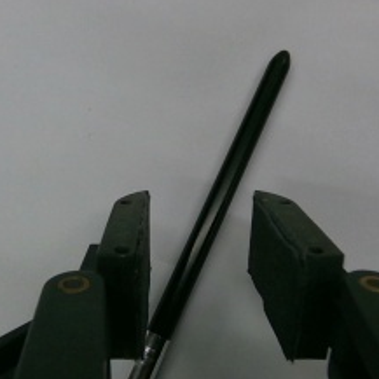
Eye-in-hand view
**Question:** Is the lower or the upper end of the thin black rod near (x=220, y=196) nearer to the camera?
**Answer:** The lower end.

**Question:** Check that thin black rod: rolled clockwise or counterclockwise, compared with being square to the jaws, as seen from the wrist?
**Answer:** Clockwise.

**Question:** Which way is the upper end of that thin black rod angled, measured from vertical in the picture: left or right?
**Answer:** Right.

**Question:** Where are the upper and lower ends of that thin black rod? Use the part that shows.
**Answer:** (x=285, y=51) and (x=158, y=334)

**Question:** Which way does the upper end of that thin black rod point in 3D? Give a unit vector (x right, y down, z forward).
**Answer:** x=0.41, y=-0.88, z=0.25

